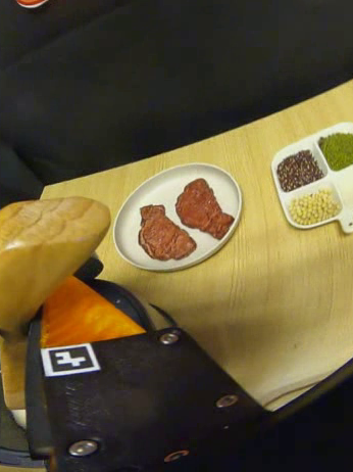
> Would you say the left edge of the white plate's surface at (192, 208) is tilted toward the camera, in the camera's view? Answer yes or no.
no
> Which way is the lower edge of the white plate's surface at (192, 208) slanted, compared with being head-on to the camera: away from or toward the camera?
toward
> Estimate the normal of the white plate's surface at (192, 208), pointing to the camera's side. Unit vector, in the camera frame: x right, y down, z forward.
[-0.31, -0.47, -0.83]
